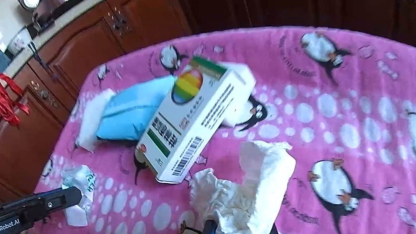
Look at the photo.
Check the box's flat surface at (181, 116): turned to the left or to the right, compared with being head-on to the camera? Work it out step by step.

Normal (right, down, forward): [-0.55, -0.31, -0.78]
Result: To the left.

